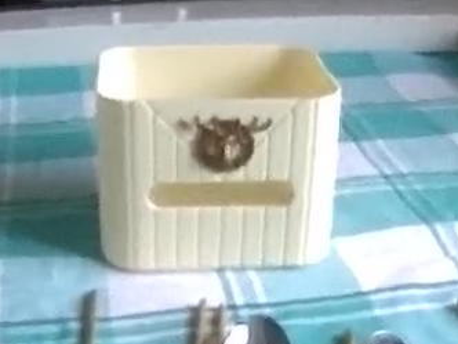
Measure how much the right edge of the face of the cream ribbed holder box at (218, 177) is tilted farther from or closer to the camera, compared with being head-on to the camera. 6 degrees farther.
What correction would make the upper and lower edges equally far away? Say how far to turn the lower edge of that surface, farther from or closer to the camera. Turn it 25 degrees closer to the camera.
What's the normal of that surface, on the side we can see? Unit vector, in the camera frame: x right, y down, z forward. (0.11, 0.42, -0.90)
